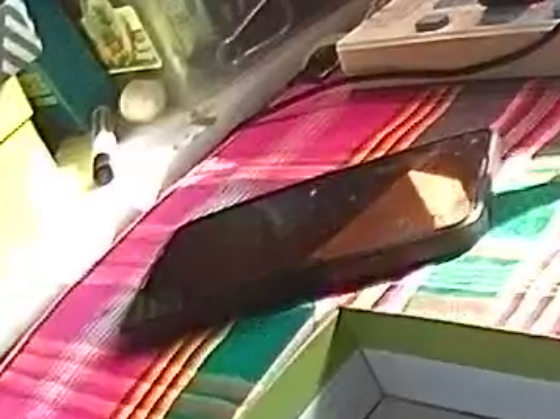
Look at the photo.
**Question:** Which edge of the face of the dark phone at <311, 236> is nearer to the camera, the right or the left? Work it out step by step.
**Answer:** Normal (right, down, forward): x=-0.44, y=-0.80, z=-0.41
Result: Right.

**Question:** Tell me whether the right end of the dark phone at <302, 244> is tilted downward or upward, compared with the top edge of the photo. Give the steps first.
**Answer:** Ends: right <504, 184>; left <105, 315>
Result: Up.

